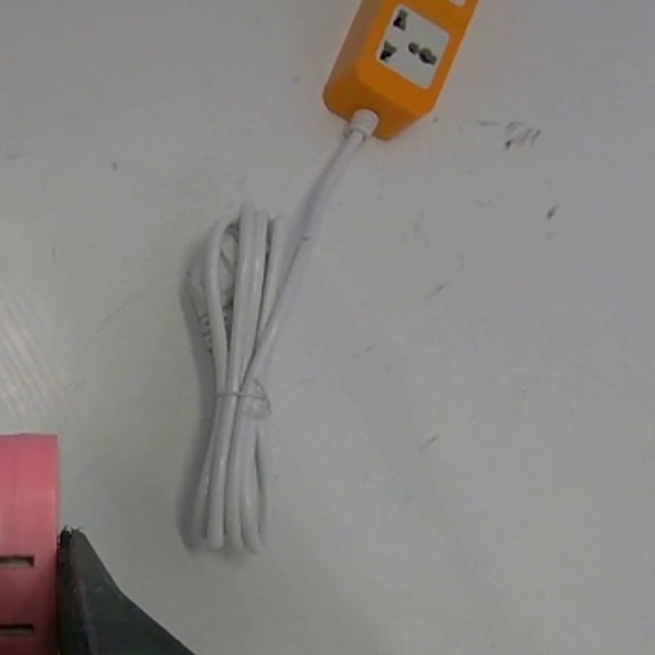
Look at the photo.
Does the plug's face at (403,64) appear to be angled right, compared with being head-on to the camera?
yep

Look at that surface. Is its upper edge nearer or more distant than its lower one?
more distant

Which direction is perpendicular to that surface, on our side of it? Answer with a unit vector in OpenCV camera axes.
(0.51, -0.11, -0.86)

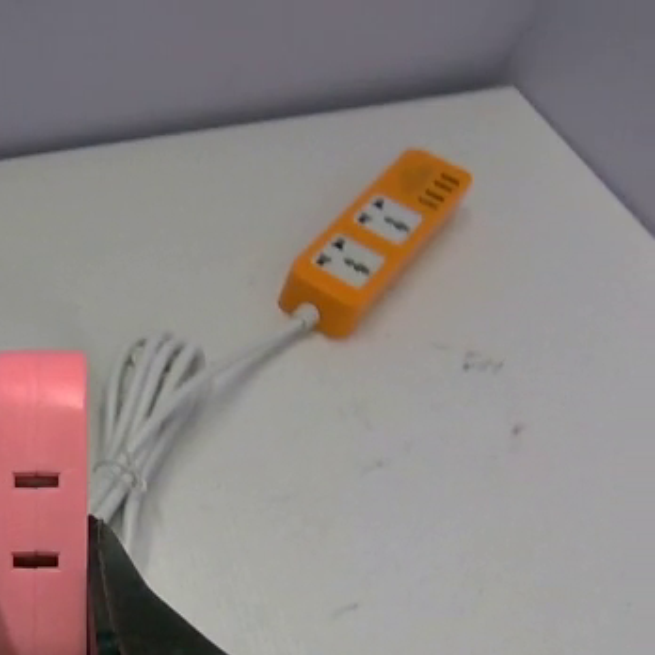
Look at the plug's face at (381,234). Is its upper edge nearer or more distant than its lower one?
more distant

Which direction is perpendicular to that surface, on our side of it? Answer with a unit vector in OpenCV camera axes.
(0.27, -0.64, -0.72)

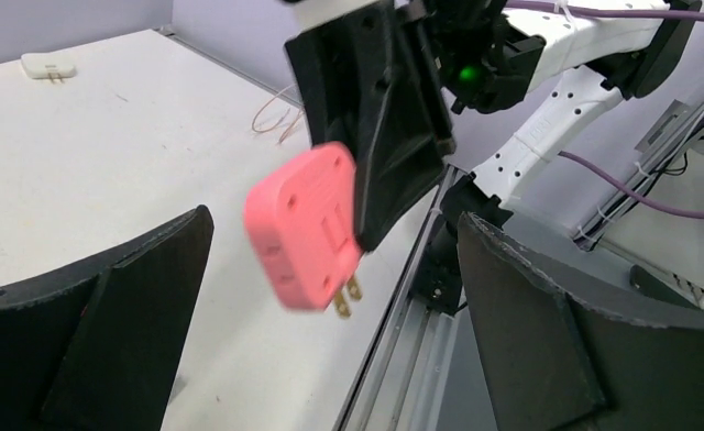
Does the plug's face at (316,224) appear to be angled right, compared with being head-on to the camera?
yep

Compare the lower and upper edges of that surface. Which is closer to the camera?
lower

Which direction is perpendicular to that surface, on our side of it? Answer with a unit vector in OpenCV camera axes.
(0.84, -0.11, -0.53)

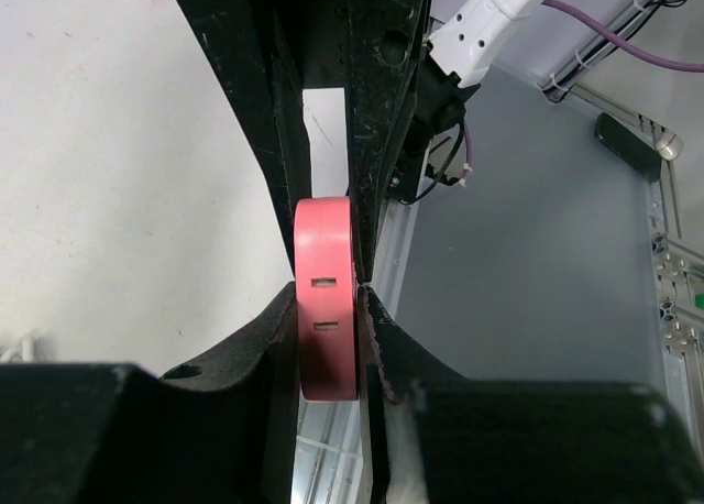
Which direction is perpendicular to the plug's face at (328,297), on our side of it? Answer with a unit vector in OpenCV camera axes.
(0.01, -0.05, -1.00)

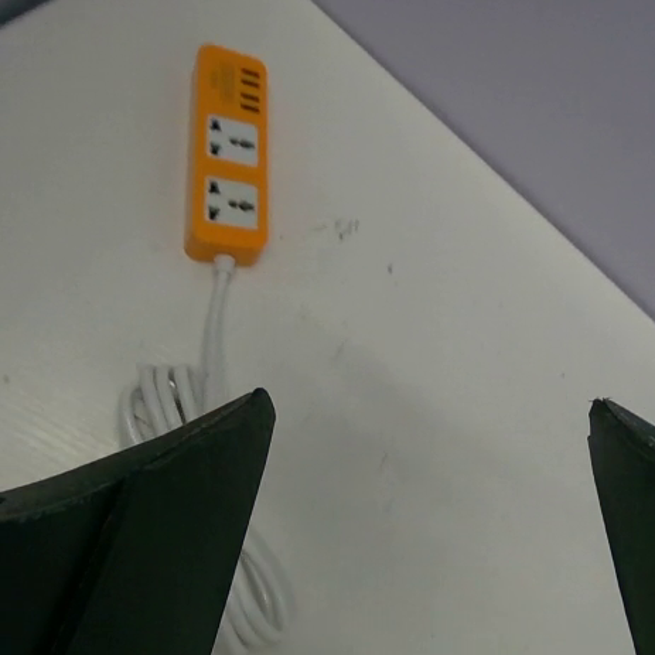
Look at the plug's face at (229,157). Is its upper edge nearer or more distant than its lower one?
more distant

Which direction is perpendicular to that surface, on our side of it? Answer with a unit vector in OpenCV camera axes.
(0.34, -0.30, -0.89)

